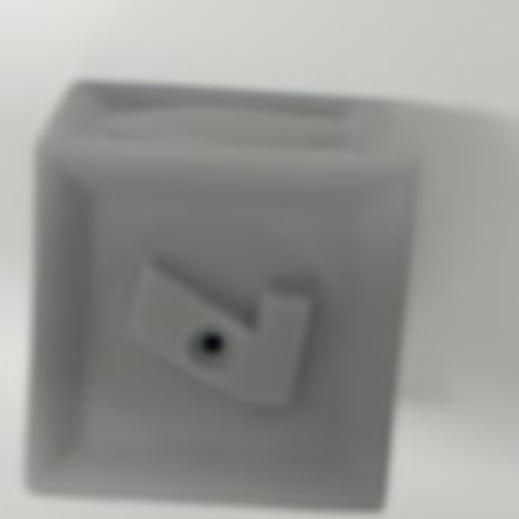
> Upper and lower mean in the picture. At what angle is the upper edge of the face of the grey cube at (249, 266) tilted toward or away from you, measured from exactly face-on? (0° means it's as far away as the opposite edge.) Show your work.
Normal (right, down, forward): [0.09, 0.27, -0.96]
Result: 16° toward.
